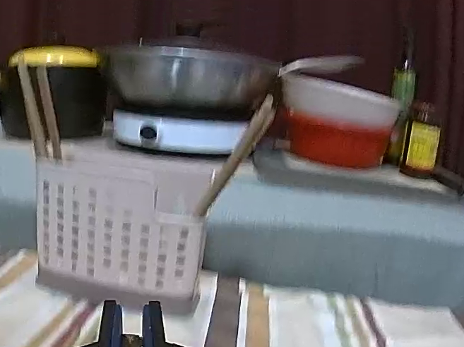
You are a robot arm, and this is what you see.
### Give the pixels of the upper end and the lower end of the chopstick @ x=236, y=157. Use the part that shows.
x=277, y=98 and x=195, y=216

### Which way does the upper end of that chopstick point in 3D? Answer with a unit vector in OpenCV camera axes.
(0.50, -0.70, -0.52)

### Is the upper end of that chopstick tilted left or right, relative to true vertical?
Right

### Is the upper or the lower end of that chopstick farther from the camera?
Lower

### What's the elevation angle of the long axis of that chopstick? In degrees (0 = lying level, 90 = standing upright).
56°

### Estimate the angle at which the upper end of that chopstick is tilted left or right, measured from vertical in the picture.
35° right

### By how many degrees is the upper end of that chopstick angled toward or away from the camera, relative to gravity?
24° toward

